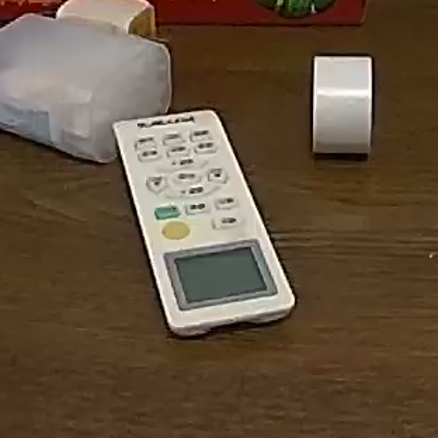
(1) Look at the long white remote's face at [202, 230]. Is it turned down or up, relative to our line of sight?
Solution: up
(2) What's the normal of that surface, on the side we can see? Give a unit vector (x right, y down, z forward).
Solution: (0.01, -0.73, -0.68)
